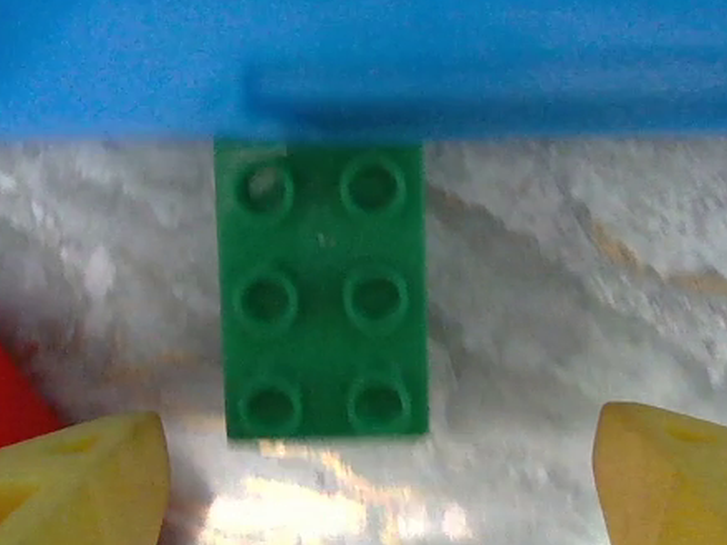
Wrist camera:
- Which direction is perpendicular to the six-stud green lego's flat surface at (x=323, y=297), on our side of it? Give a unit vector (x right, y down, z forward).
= [-0.02, 0.19, -0.98]
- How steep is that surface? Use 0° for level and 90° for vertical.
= 0°.
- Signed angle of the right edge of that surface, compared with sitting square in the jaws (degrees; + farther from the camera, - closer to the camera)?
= 0
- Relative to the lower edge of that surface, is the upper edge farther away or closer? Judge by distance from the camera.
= Closer.
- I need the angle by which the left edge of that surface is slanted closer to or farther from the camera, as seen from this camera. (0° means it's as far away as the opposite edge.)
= Farther from the camera by 5°.
